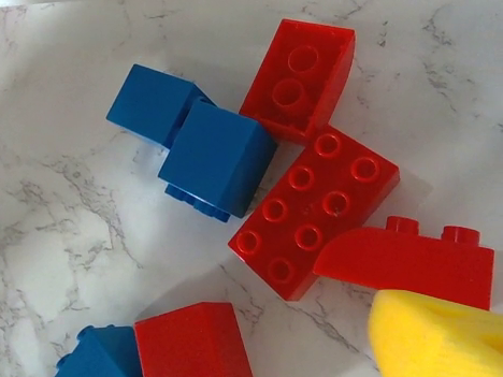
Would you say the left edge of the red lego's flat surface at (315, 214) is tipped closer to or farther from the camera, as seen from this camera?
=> Farther
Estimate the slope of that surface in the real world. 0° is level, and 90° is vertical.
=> 2°
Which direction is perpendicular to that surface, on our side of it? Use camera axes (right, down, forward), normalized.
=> [-0.29, -0.24, -0.93]
